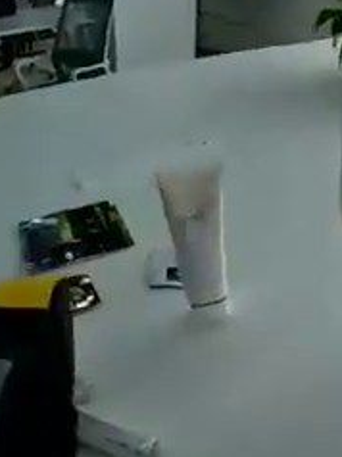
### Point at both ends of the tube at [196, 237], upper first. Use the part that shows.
[185, 168] and [210, 307]

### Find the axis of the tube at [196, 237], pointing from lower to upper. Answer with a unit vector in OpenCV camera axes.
[-0.15, -0.81, -0.56]

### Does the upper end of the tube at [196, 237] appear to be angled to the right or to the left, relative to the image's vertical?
left

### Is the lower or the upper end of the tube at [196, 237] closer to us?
upper

